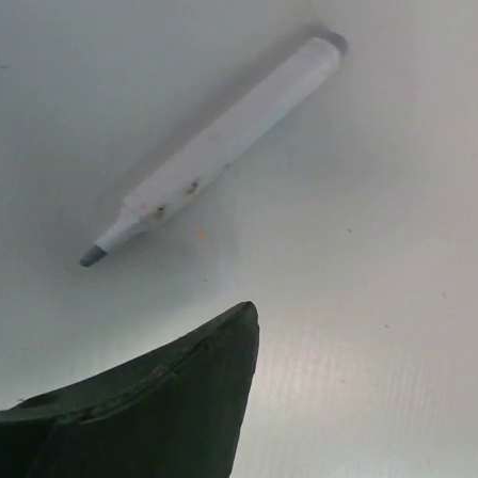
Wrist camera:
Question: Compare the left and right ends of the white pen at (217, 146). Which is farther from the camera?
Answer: The right end

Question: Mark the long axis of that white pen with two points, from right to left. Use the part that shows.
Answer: (343, 37) and (82, 265)

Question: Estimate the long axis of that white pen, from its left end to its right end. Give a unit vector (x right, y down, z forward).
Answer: (0.69, -0.71, 0.14)

